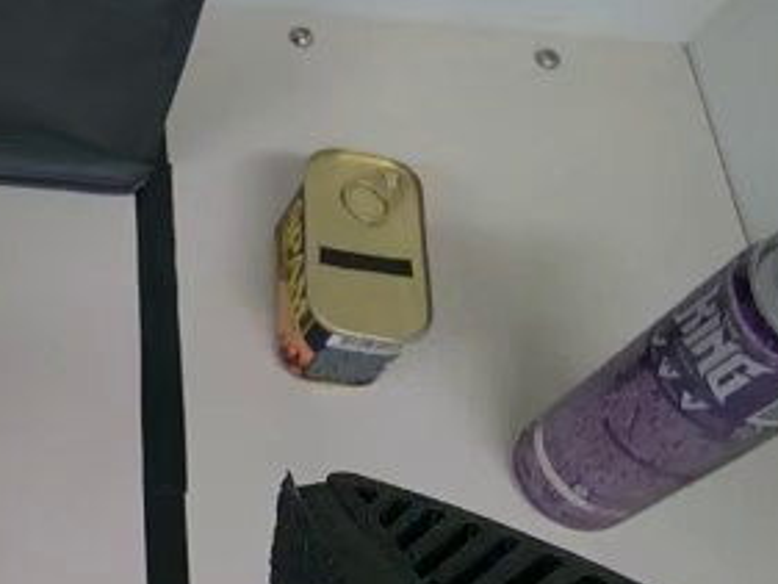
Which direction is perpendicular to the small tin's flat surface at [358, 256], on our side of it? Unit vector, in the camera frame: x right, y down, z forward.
[0.33, -0.54, -0.78]
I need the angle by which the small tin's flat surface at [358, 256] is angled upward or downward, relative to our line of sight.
36° up
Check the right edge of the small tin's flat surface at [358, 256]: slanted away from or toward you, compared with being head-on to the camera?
away
